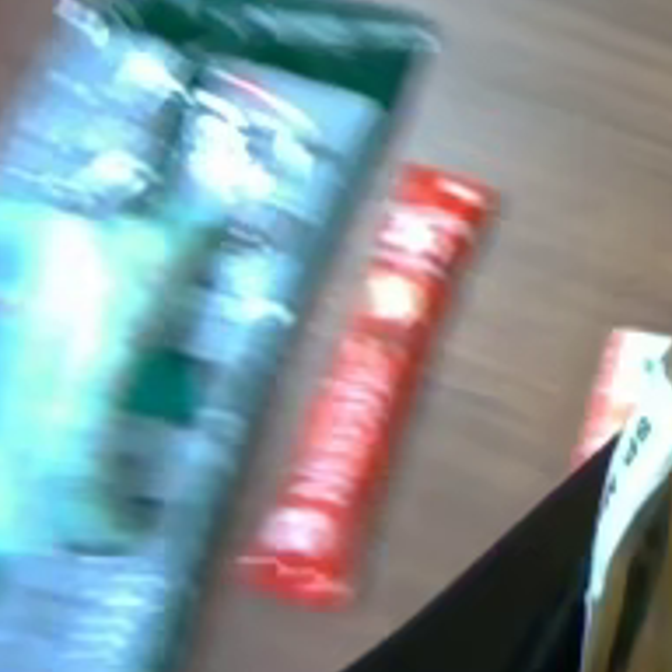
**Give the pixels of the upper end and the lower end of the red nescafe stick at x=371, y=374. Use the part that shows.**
x=449, y=173 and x=284, y=602

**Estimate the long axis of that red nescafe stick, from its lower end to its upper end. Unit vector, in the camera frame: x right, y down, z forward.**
[0.31, -0.95, 0.04]

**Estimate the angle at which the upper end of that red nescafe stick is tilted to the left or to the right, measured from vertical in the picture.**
21 degrees right

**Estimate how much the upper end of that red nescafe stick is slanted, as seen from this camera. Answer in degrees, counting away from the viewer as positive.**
1

